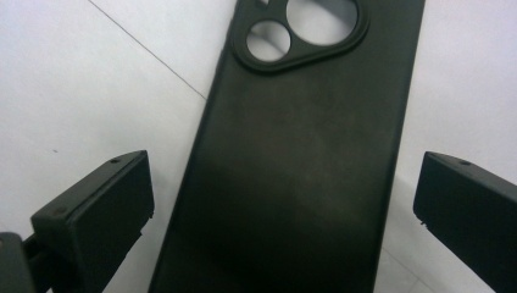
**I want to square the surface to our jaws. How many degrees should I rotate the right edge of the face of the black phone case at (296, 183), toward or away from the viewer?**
turn it away from the viewer by 2 deg

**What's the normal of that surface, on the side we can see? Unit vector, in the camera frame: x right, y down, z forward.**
(-0.02, -0.10, -1.00)

